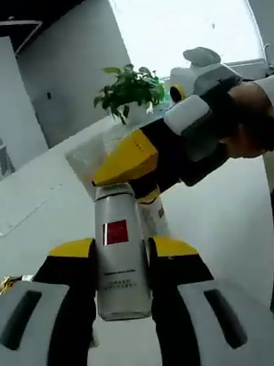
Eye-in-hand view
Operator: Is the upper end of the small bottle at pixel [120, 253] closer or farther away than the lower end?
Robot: farther away
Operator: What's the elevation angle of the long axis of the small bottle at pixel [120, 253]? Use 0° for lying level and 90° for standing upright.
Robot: 19°
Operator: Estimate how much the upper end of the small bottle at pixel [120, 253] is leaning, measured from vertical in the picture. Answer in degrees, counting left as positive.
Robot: 5
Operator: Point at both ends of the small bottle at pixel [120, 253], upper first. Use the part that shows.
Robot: [114, 184] and [126, 319]
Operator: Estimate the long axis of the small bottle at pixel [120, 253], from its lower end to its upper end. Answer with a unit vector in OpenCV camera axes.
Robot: [-0.14, -0.75, 0.65]
